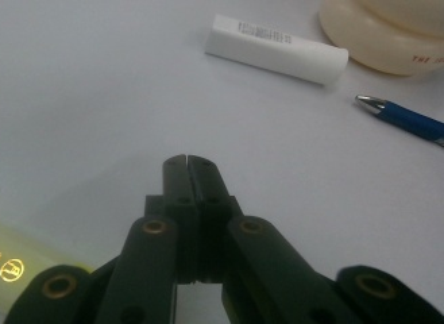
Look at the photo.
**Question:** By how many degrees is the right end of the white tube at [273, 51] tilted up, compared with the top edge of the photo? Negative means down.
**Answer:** -15

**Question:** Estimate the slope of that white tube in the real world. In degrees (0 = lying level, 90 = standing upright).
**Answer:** 2 degrees

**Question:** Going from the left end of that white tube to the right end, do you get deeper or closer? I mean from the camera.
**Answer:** deeper

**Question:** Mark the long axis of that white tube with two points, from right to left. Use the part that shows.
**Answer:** [344, 70] and [209, 33]

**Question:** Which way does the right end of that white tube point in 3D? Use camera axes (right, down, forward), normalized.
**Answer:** x=0.95, y=0.28, z=0.16

